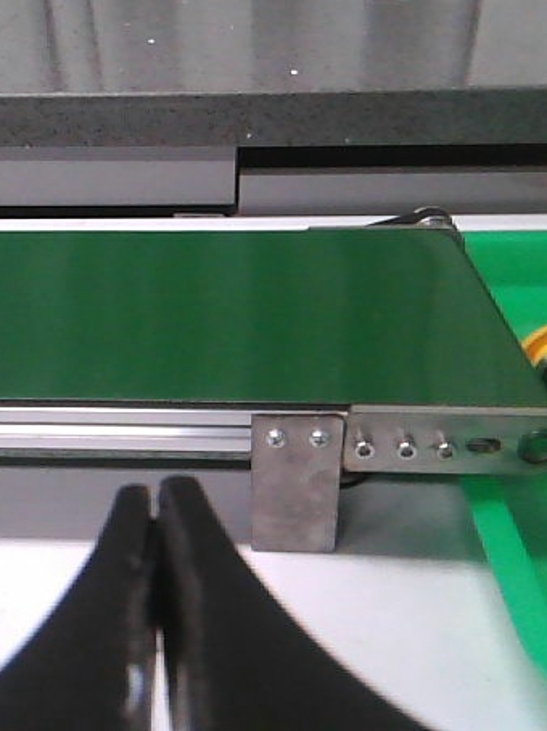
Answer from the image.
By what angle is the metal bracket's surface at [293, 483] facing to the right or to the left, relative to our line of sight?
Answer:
4° to the right.
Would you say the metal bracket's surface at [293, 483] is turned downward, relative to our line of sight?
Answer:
Yes.
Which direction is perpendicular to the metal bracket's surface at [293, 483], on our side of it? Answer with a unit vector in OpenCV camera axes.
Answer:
(0.04, 0.56, -0.83)
